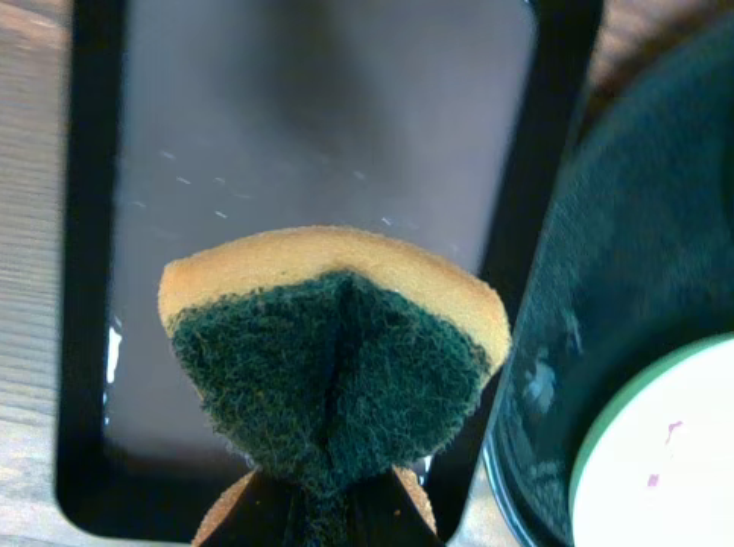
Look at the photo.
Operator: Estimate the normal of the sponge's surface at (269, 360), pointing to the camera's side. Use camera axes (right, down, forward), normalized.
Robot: [0.15, 0.08, -0.99]
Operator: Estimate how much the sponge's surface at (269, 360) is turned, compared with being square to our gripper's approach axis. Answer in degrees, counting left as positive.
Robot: -4
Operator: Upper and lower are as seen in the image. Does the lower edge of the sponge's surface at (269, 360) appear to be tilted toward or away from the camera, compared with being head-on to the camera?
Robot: away
